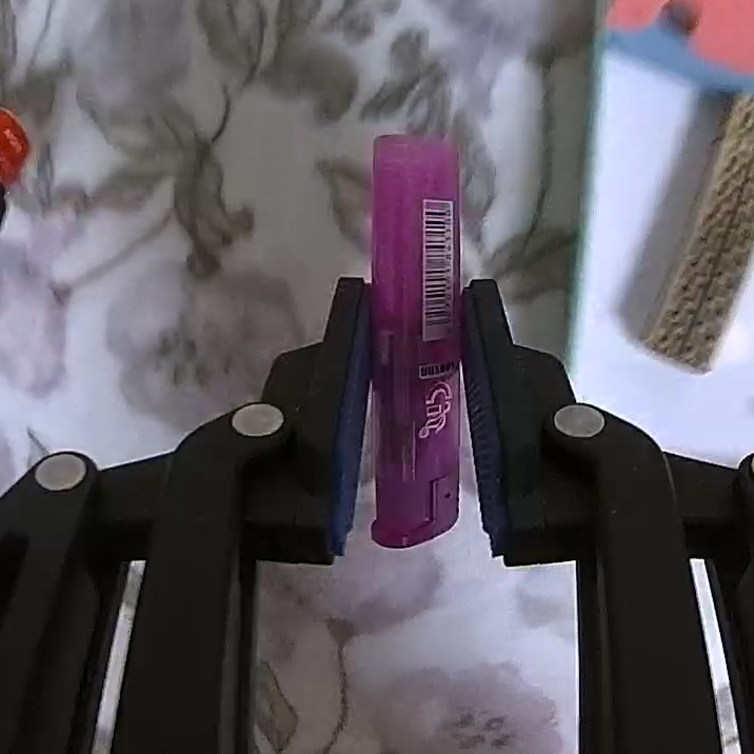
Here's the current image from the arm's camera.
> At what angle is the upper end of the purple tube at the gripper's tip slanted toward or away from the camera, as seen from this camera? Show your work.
Ends: upper x=416, y=136; lower x=419, y=547
Axis, lower to upper (right, down, forward): x=-0.01, y=-0.99, z=-0.16
Result: 7 degrees toward
